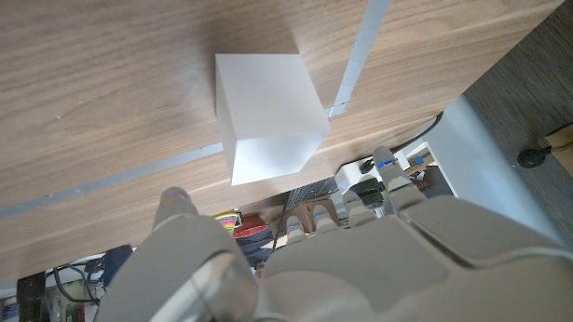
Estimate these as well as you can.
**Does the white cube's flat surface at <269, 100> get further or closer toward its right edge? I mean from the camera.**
further

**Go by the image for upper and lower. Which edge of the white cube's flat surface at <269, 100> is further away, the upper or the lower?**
the upper edge

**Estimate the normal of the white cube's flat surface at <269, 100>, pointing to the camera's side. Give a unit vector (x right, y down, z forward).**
[0.27, -0.48, -0.83]

